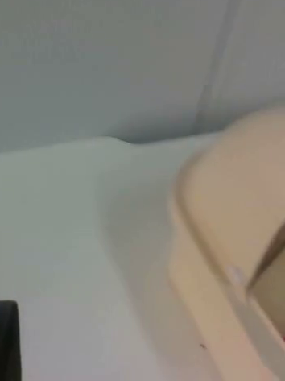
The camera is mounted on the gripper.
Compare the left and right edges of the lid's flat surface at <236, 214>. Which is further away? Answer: left
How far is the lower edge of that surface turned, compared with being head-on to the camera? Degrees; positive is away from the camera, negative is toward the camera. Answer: -5
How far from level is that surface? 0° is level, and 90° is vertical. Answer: 71°
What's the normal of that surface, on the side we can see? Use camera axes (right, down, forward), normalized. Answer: (-0.87, -0.07, -0.48)
